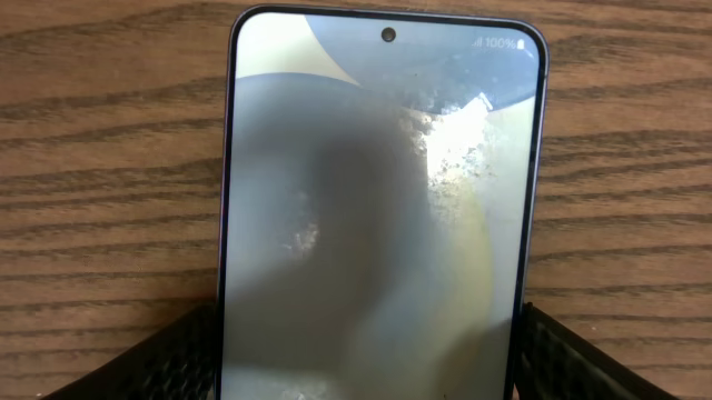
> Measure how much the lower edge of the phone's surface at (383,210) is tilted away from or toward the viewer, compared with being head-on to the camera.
away by 5 degrees
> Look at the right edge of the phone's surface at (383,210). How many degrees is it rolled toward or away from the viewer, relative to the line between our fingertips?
toward by 1 degree
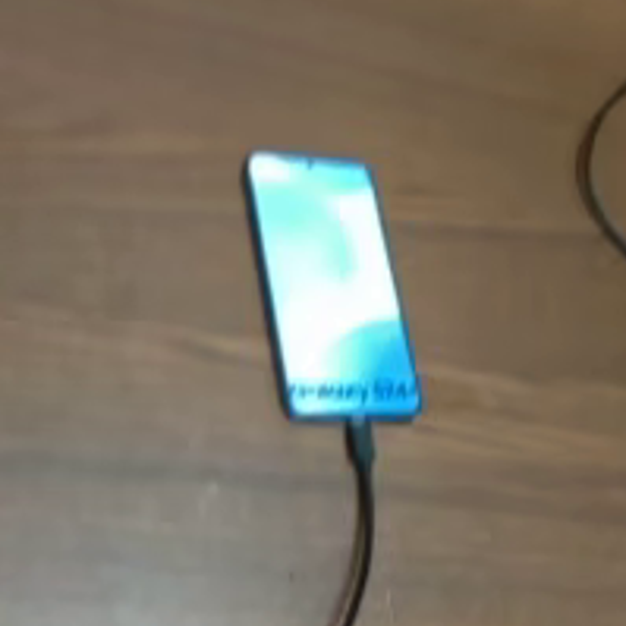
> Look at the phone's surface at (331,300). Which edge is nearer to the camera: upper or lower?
lower
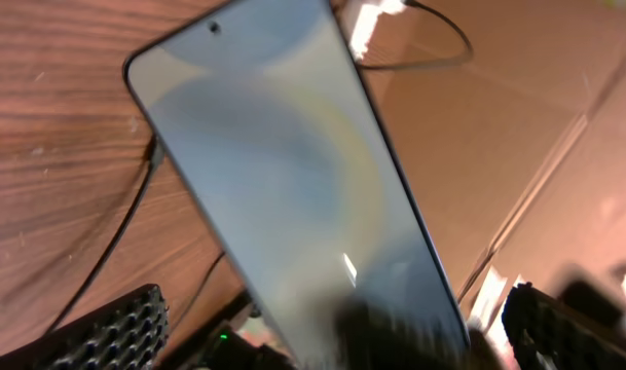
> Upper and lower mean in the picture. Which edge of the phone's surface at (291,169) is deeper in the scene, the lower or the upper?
lower
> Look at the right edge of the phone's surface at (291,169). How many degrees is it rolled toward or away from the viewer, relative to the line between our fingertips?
toward by 3 degrees
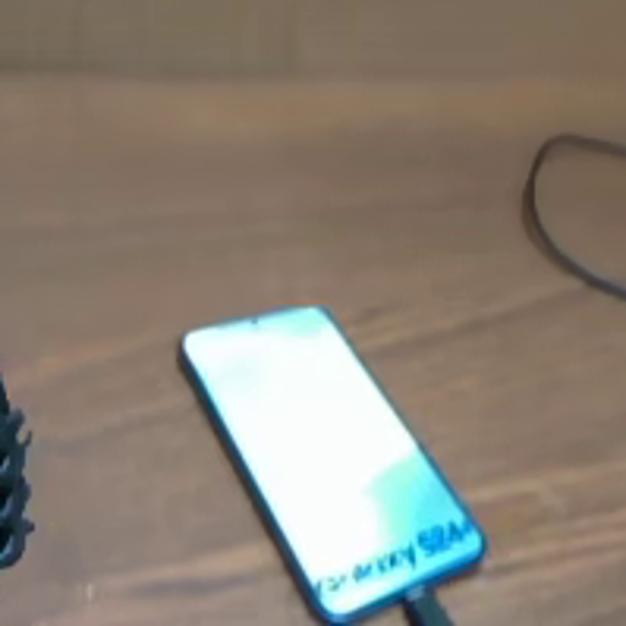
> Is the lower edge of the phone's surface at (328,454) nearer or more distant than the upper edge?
nearer
